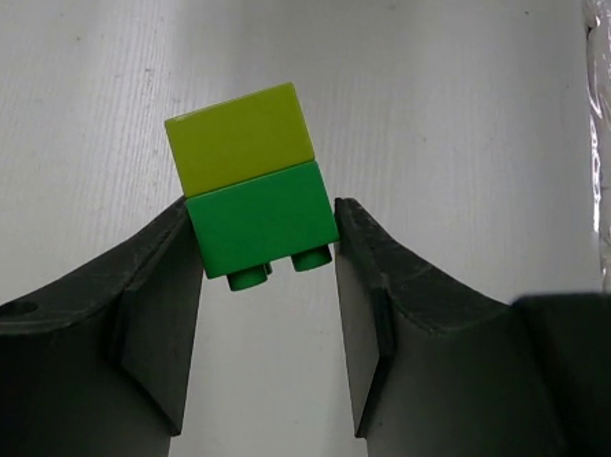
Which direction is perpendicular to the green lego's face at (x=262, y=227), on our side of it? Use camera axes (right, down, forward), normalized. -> [0.03, 0.06, -1.00]
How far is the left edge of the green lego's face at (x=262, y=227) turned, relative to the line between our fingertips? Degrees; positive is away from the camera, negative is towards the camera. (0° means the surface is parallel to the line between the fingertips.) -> 0
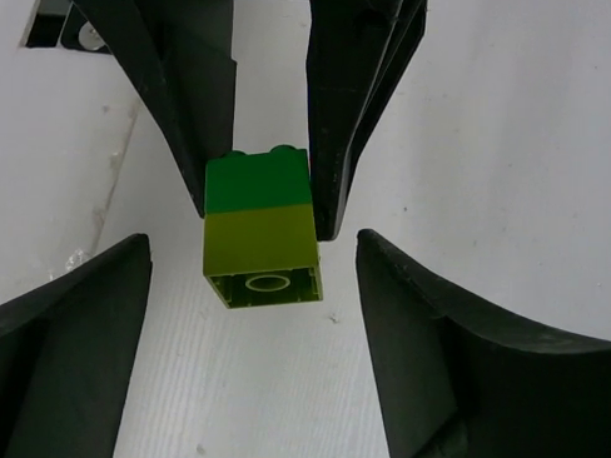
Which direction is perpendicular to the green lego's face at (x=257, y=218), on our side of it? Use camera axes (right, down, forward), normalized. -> [-0.11, -0.44, -0.89]
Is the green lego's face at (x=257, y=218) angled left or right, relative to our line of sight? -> left
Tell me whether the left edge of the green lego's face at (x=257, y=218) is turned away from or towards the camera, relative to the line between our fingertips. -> away from the camera
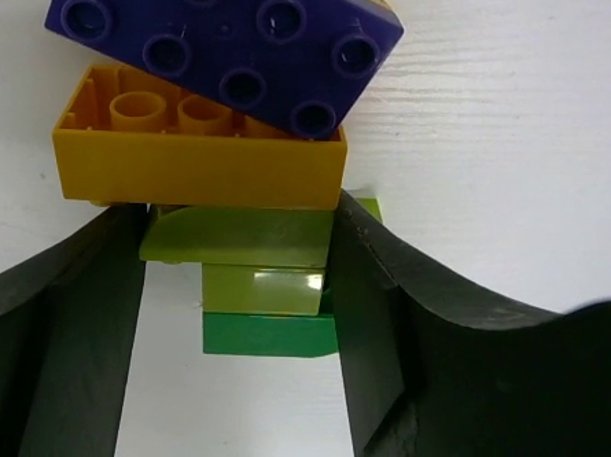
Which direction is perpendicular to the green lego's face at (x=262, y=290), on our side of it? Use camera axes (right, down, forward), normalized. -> [0.01, 0.65, -0.76]
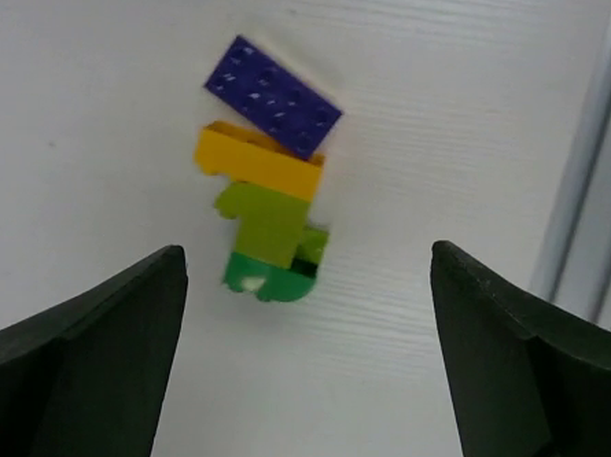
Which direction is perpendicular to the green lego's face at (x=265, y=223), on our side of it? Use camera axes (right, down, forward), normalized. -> [-0.08, 0.32, -0.94]
